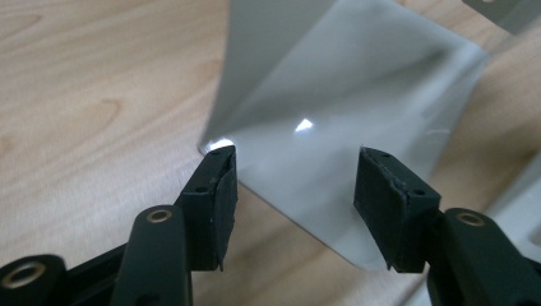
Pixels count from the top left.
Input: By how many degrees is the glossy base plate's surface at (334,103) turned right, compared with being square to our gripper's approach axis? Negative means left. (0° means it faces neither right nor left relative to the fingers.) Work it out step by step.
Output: Normal (right, down, forward): (0.09, -0.37, -0.92)
Fingers: (0.00, -0.30, 0.95)
Result: 7
